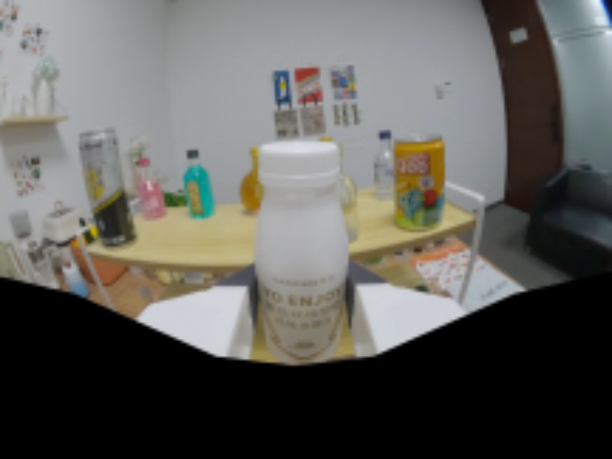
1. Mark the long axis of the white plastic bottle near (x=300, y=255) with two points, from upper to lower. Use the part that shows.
(x=295, y=142) and (x=305, y=363)
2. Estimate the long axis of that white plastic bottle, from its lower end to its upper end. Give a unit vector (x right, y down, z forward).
(-0.03, -0.92, -0.39)
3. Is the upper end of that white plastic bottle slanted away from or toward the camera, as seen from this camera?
toward
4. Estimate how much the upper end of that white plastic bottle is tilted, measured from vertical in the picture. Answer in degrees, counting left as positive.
2
